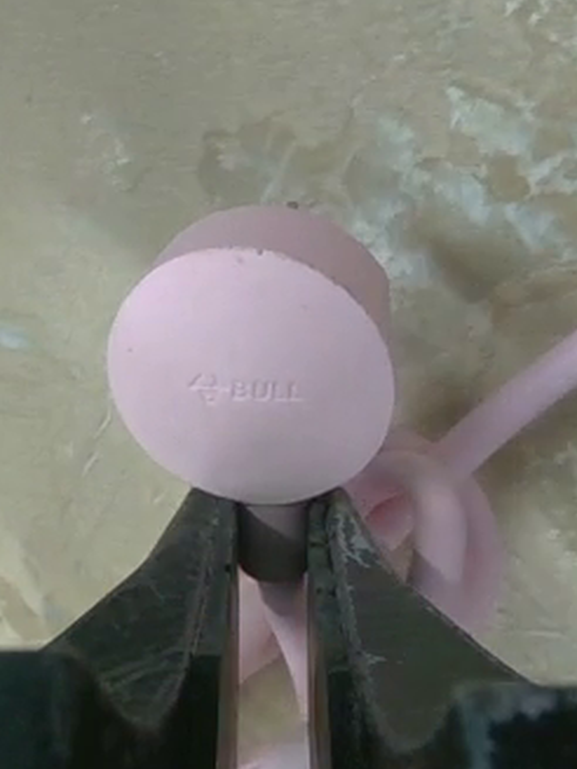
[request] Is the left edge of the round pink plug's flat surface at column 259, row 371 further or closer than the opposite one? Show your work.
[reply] Normal (right, down, forward): x=-0.27, y=0.27, z=-0.92
Result: further
